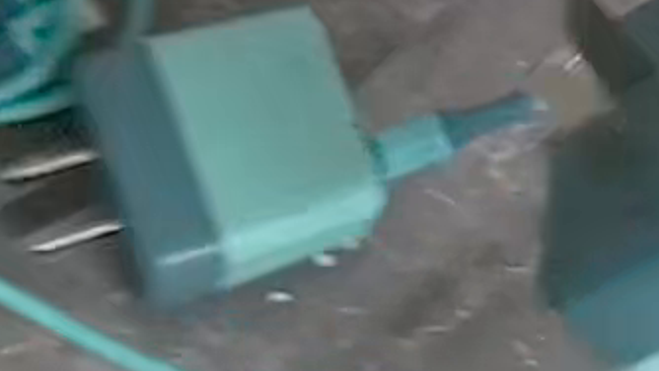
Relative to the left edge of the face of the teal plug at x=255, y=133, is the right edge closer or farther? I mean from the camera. Farther.
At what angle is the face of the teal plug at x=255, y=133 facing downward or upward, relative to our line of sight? 26 degrees upward.
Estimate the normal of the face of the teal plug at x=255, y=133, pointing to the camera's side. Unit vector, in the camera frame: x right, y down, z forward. [0.28, -0.40, -0.87]
